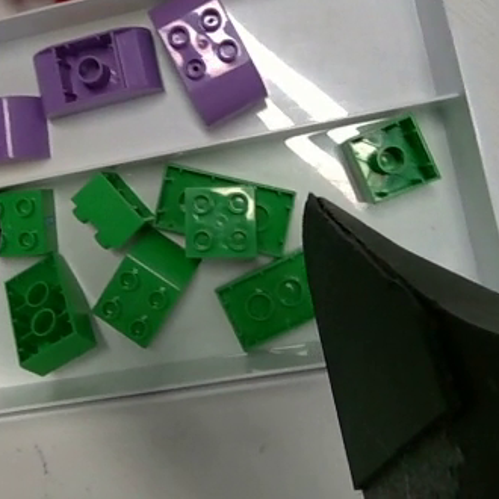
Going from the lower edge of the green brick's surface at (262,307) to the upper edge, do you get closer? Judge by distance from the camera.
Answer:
Yep.
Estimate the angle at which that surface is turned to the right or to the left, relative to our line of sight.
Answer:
Left by 2 degrees.
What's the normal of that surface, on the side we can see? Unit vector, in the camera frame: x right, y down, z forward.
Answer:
x=-0.06, y=0.11, z=-0.99
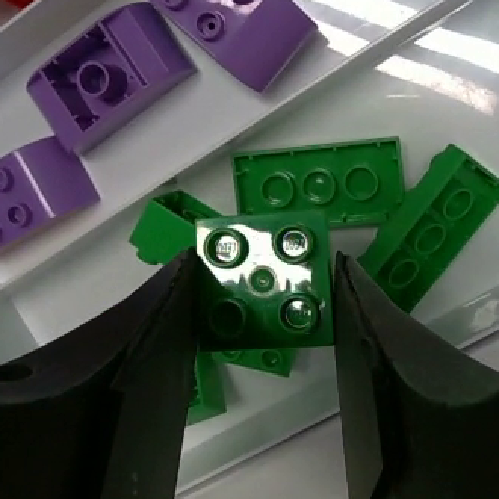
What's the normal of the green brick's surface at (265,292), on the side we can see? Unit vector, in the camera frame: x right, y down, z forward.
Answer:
x=-0.12, y=0.08, z=-0.99
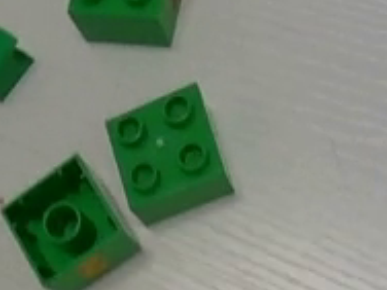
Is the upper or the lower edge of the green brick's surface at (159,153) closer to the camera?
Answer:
Lower.
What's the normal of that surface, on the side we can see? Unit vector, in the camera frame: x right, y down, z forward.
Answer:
x=-0.18, y=-0.30, z=-0.94
